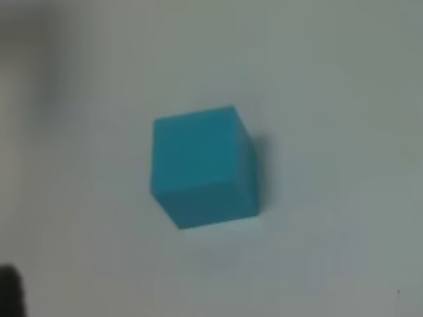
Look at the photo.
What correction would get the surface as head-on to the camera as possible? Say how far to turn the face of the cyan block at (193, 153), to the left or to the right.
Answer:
turn it 18° right
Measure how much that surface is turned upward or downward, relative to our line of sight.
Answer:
33° up
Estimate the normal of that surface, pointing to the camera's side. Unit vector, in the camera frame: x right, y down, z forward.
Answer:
[-0.25, -0.51, -0.82]
